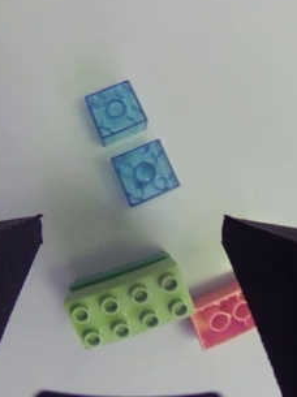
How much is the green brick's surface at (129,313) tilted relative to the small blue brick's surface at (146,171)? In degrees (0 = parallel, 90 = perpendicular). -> 4°
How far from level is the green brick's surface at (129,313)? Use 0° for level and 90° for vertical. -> 3°
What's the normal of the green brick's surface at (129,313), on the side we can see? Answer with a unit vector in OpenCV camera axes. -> [0.08, -0.01, -1.00]
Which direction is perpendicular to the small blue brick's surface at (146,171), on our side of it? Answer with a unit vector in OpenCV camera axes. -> [0.05, -0.08, -1.00]
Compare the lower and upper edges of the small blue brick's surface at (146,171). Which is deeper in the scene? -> upper
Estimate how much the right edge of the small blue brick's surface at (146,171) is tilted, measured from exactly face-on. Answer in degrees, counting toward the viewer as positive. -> -3
